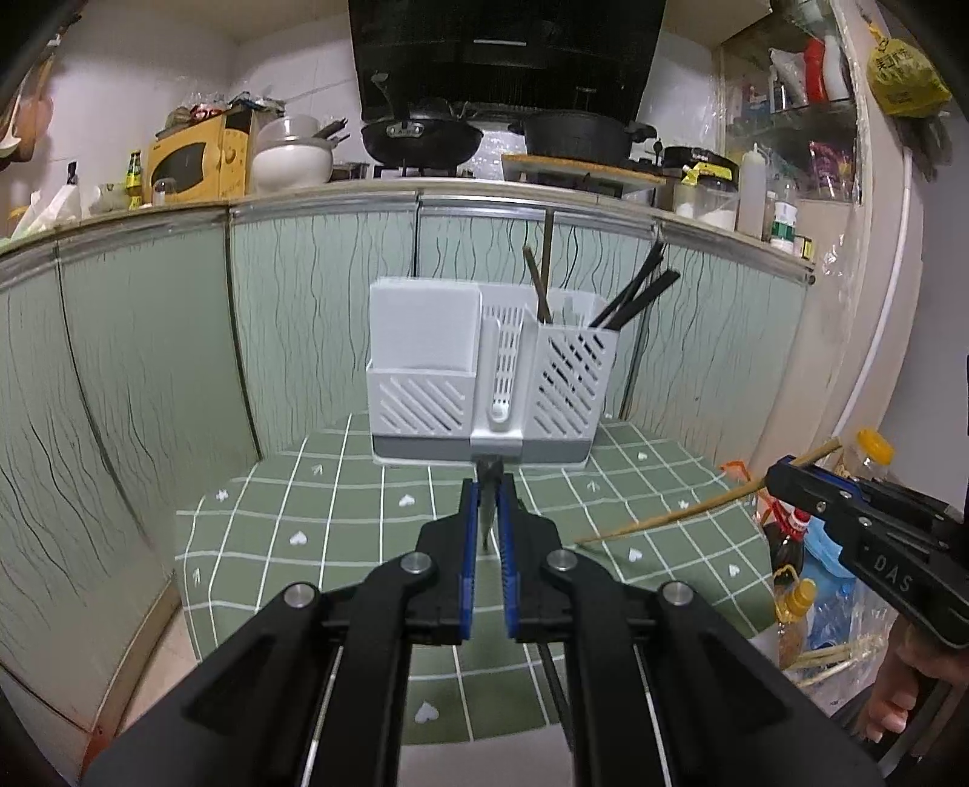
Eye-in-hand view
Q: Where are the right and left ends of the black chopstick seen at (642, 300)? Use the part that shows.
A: (677, 270) and (607, 330)
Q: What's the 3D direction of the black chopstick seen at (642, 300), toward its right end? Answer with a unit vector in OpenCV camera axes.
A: (0.47, -0.46, -0.75)
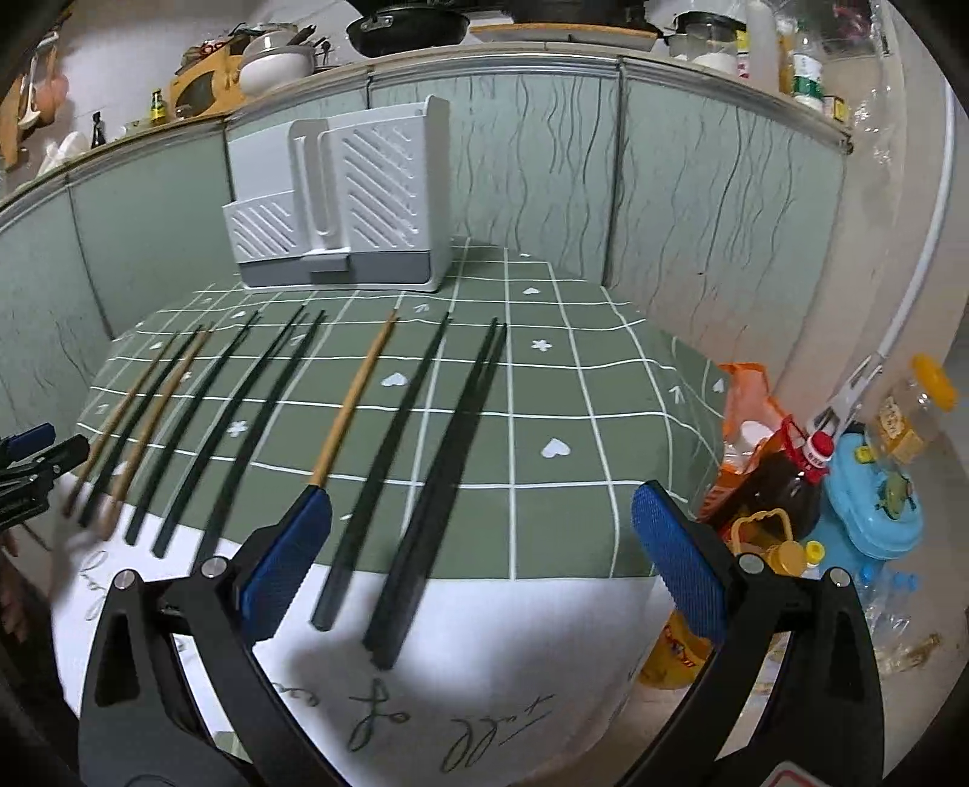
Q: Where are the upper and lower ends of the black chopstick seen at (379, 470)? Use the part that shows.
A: (448, 312) and (319, 630)
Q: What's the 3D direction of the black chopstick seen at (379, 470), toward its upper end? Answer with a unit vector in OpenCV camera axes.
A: (0.15, -0.66, 0.73)
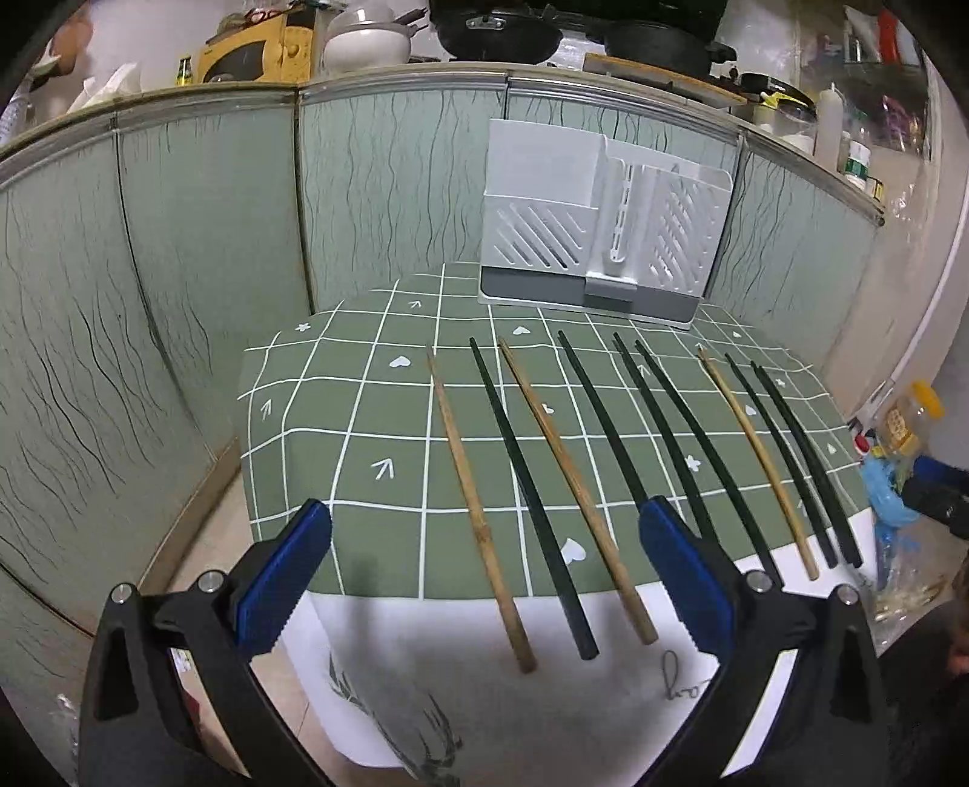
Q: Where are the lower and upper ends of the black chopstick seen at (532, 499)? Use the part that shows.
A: (590, 659) and (471, 338)
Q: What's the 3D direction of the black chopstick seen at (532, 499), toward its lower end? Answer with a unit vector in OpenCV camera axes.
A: (0.23, 0.65, -0.73)
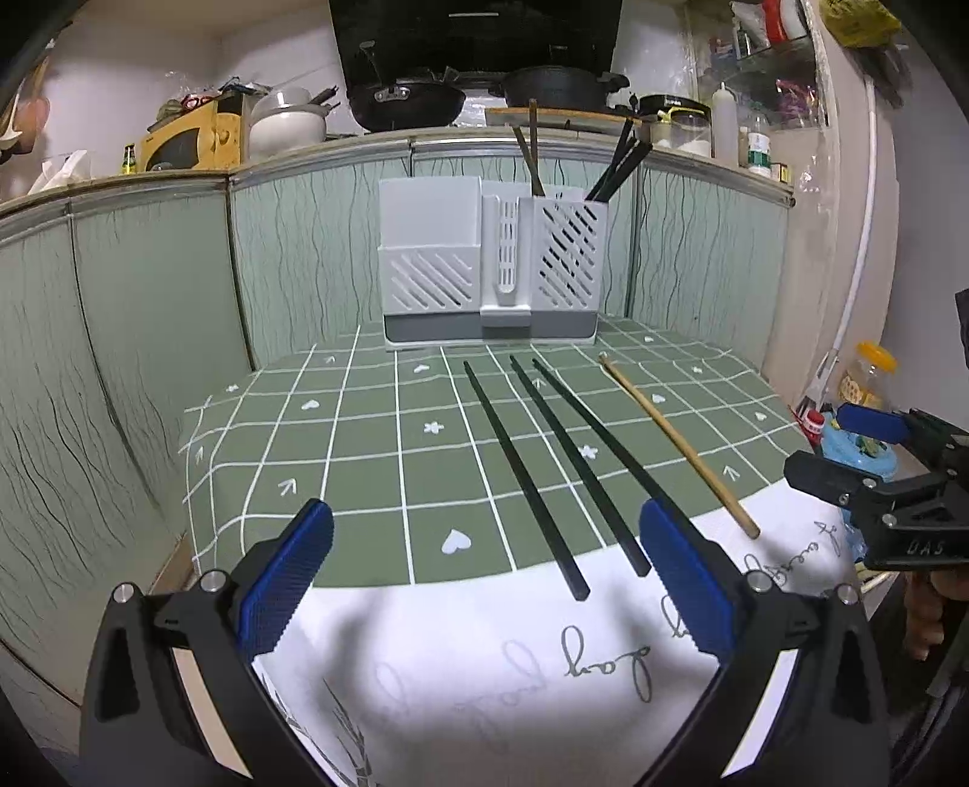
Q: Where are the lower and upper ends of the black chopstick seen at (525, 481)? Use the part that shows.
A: (585, 599) and (464, 361)
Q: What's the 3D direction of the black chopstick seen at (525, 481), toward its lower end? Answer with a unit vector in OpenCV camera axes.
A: (0.26, 0.49, -0.83)
